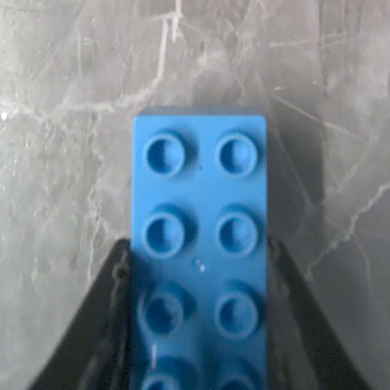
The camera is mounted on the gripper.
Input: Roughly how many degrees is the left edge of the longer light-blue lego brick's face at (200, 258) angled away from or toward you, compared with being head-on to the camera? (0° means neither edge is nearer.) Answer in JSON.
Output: {"direction": "toward", "degrees": 1}
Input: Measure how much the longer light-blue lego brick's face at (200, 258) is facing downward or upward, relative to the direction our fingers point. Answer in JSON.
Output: {"direction": "up", "degrees": 32}
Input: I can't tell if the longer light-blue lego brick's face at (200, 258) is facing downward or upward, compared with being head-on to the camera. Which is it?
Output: down
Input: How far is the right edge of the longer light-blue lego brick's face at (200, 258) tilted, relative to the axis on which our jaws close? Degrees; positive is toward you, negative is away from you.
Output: 1
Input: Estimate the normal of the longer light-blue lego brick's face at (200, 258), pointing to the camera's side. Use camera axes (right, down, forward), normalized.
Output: x=0.00, y=0.26, z=-0.97
